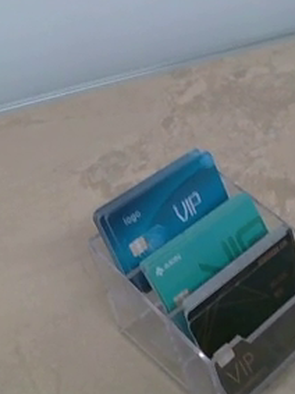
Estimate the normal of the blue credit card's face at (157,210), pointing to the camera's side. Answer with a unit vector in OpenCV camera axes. [0.51, -0.04, -0.86]
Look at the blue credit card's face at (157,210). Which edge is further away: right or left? Right.
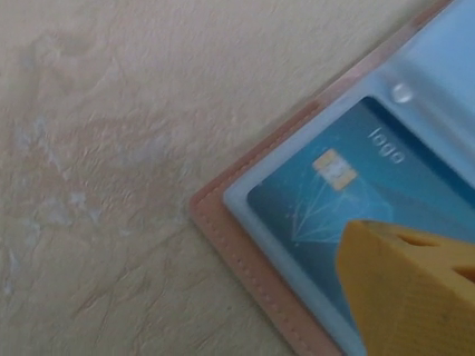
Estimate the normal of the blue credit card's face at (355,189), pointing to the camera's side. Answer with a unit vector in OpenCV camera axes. [0.09, -0.11, -0.99]
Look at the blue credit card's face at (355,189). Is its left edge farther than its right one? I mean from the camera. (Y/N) N
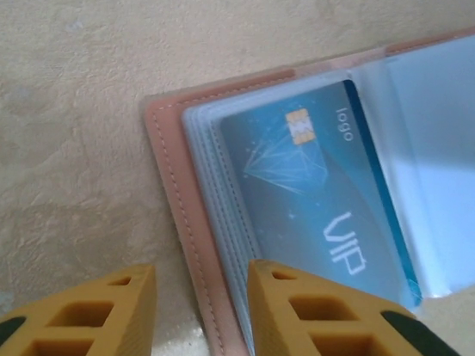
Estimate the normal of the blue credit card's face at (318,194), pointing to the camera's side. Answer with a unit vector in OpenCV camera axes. [0.35, 0.03, -0.94]
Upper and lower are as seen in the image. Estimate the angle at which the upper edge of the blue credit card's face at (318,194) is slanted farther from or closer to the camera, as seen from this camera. 5 deg closer.
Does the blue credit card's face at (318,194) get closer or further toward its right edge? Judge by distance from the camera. Further.
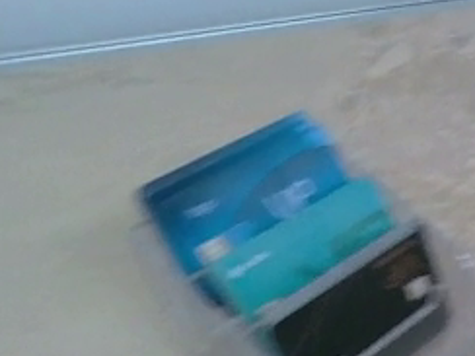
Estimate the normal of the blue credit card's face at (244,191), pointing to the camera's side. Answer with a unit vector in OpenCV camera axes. [0.32, -0.26, -0.91]
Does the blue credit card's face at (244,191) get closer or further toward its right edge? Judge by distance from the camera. Further.
